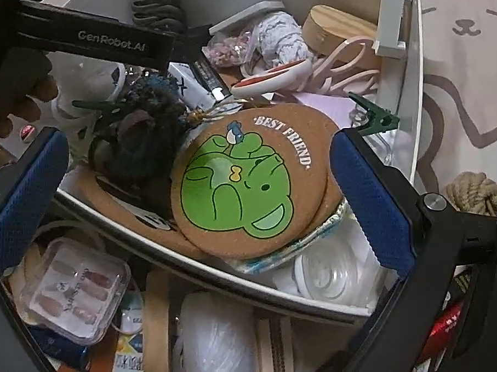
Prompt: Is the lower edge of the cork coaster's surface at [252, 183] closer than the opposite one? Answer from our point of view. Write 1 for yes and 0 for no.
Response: 1

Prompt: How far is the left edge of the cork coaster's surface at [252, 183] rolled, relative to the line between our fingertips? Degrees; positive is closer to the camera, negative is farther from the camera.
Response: -28

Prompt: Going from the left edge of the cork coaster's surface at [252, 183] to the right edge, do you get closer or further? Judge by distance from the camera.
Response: Closer

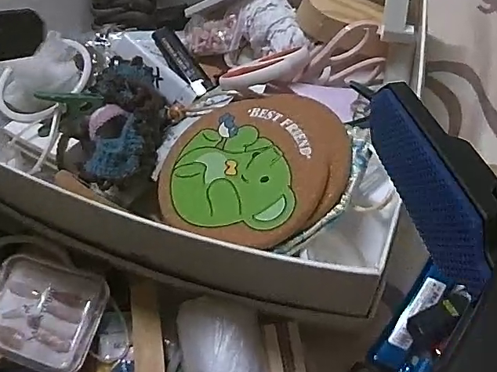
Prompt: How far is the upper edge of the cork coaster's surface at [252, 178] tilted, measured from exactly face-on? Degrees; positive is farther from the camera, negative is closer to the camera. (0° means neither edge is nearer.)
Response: 26

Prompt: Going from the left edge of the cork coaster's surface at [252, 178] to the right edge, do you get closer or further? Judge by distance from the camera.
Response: Closer

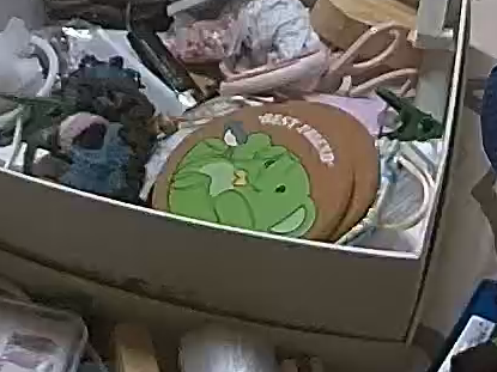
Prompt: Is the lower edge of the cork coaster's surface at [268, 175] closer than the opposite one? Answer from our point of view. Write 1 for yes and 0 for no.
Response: 1

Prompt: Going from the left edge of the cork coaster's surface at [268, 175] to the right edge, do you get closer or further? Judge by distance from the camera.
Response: Closer

